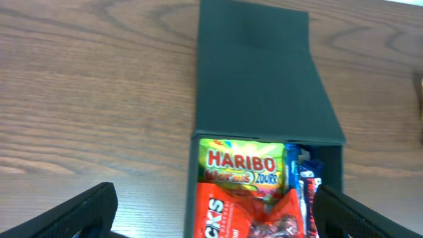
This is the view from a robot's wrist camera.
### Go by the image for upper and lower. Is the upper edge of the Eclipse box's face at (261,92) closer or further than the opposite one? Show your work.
Normal (right, down, forward): x=0.16, y=-0.55, z=-0.82
Result: further

